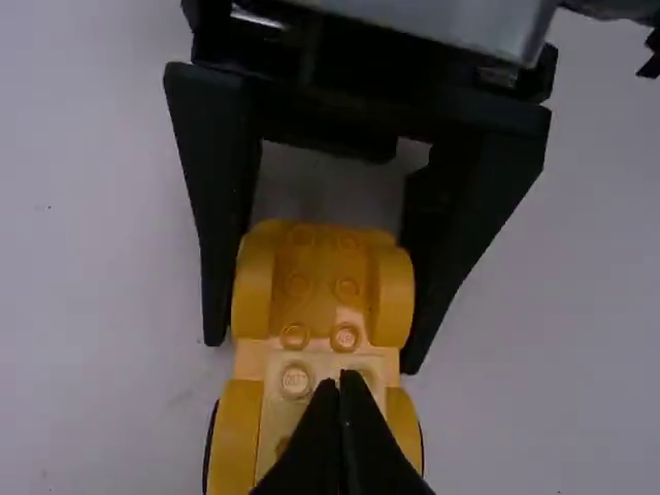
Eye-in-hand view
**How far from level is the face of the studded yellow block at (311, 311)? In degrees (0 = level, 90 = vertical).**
2 degrees

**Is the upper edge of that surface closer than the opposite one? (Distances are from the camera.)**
no

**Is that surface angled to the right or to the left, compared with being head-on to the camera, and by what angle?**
right by 4 degrees

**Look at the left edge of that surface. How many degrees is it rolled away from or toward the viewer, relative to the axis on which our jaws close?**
toward by 8 degrees

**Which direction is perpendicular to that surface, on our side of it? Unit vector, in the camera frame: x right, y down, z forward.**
x=0.11, y=-0.36, z=-0.92

